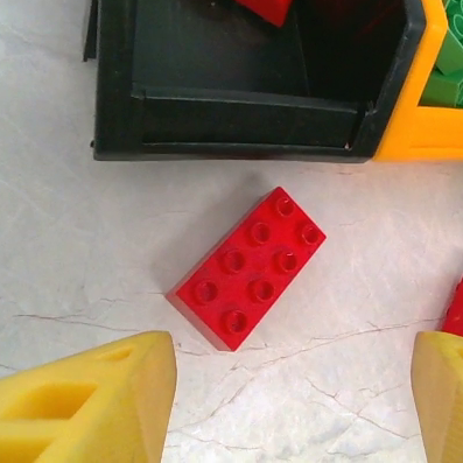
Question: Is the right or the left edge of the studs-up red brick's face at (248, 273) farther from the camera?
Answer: the right edge

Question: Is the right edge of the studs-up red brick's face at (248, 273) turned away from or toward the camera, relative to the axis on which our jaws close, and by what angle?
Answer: 27° away from the camera

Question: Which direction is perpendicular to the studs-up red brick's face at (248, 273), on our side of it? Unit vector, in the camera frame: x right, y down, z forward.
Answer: [0.34, -0.19, -0.92]

